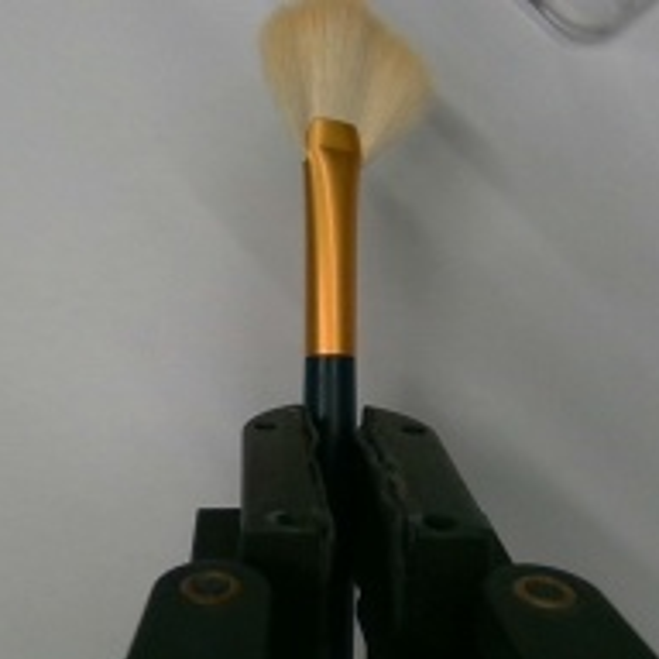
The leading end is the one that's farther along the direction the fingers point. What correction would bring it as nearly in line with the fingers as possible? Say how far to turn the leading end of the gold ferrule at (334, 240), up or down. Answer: turn it down by 71°
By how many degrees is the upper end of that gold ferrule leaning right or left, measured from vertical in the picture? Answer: left by 2°
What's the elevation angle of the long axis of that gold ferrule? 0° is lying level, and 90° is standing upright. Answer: 9°
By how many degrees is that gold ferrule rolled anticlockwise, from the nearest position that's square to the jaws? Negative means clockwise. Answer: 2
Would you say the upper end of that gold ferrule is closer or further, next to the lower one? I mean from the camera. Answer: further
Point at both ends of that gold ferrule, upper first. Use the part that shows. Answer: (331, 117) and (337, 355)
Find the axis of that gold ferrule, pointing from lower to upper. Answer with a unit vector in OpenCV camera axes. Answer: x=-0.03, y=-0.99, z=0.13
